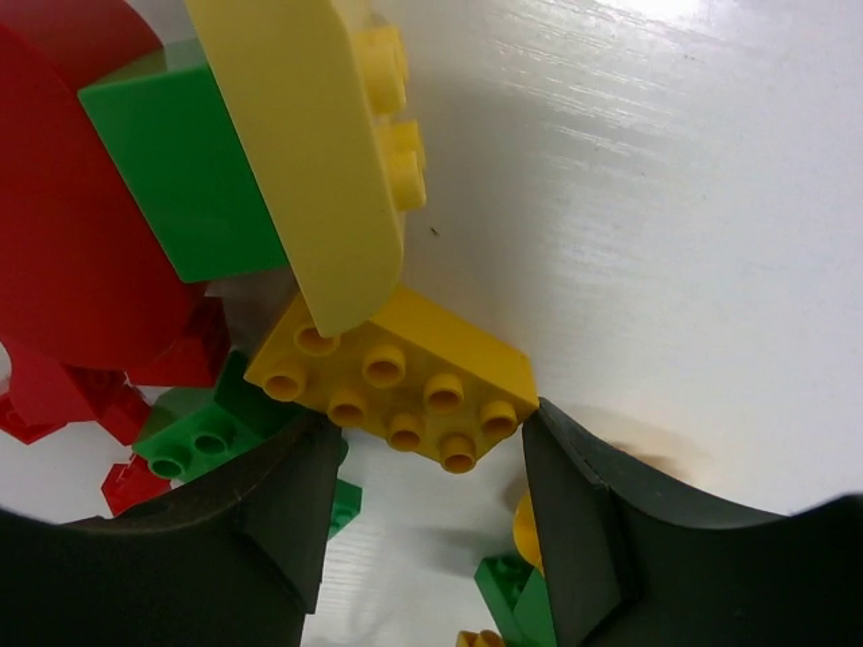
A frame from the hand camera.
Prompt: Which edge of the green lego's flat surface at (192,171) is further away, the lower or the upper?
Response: the lower edge

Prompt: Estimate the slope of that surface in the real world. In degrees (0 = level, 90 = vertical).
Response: 2 degrees

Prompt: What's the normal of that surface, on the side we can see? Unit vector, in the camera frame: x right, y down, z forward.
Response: [-0.01, 0.62, -0.78]

